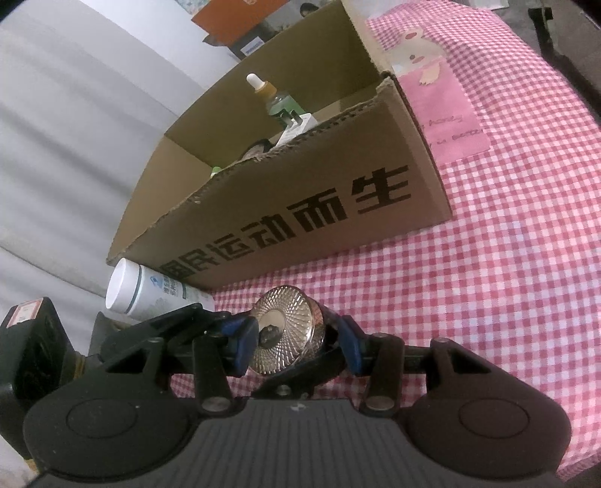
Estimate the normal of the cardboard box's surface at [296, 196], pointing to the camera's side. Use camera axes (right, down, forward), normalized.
(-0.01, 0.88, -0.48)
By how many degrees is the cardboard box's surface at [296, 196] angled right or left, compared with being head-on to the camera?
left by 1°
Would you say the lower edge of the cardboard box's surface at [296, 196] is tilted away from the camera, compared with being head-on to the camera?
yep
